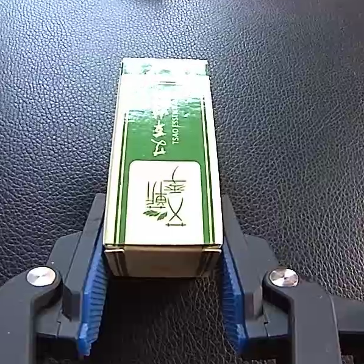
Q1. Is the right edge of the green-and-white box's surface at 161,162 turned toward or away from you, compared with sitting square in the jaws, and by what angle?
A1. toward by 2 degrees

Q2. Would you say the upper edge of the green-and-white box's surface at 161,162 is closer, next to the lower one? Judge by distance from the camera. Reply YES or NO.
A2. NO

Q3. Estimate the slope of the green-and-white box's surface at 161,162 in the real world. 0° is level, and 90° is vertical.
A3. 4 degrees

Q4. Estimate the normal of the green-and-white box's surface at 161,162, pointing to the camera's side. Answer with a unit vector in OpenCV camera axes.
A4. [0.02, -0.49, -0.87]

